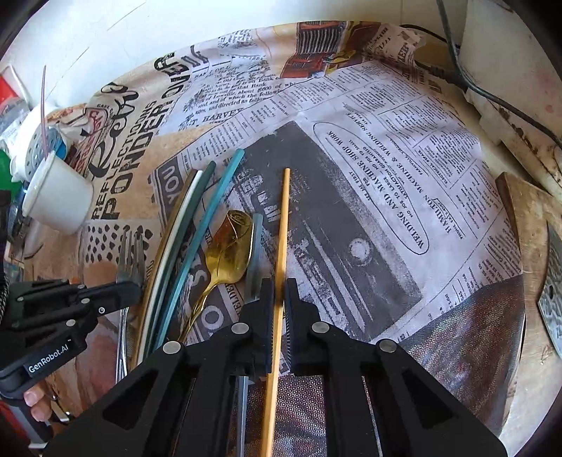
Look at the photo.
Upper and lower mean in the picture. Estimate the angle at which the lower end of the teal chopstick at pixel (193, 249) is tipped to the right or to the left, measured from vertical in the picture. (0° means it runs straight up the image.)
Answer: 23 degrees to the left.
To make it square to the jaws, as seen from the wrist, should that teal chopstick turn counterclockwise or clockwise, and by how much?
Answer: Turn it 23 degrees counterclockwise.
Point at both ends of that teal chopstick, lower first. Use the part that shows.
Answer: (156, 352) and (242, 149)
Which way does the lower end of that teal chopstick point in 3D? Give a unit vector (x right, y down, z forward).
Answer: (-0.35, 0.90, -0.26)
